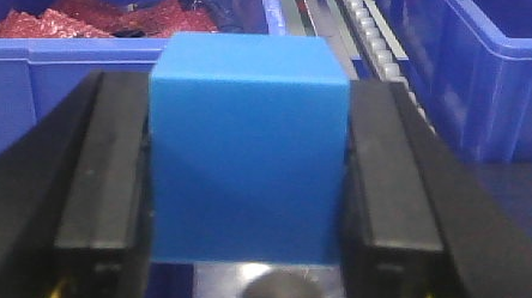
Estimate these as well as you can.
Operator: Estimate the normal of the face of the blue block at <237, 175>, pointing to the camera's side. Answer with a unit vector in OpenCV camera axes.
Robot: [0.02, 0.64, -0.77]
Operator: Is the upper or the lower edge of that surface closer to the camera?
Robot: The upper edge.
